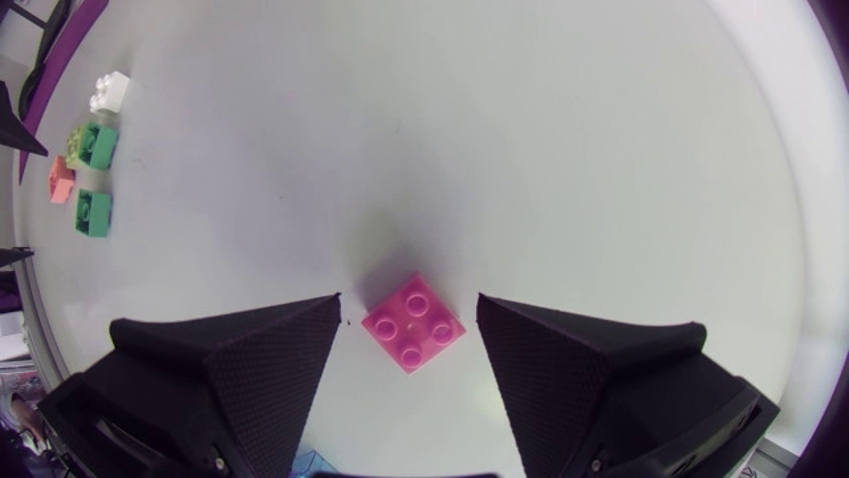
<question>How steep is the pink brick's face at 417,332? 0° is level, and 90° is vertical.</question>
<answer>20 degrees</answer>
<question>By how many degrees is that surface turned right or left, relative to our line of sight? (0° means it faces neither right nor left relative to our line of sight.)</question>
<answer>1 degree right</answer>
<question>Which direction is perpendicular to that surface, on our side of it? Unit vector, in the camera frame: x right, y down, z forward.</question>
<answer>[0.04, -0.32, -0.95]</answer>
